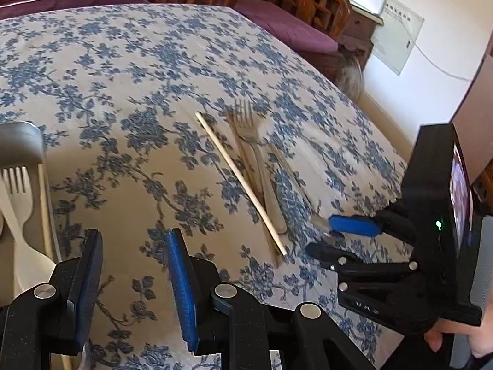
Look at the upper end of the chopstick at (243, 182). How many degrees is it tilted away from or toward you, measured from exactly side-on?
29° away from me

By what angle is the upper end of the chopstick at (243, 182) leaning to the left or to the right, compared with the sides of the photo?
33° to the left

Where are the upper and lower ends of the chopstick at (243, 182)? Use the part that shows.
(195, 112) and (286, 255)

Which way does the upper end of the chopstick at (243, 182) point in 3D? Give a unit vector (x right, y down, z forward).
(-0.50, -0.75, 0.43)

